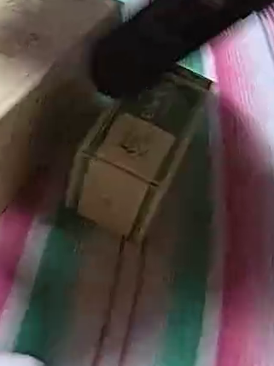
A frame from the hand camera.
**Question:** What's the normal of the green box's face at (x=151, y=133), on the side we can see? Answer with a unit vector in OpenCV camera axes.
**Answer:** x=0.25, y=-0.63, z=-0.73

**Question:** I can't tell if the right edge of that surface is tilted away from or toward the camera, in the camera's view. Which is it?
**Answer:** Away.

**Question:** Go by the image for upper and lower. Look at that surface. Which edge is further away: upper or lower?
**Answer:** Upper.

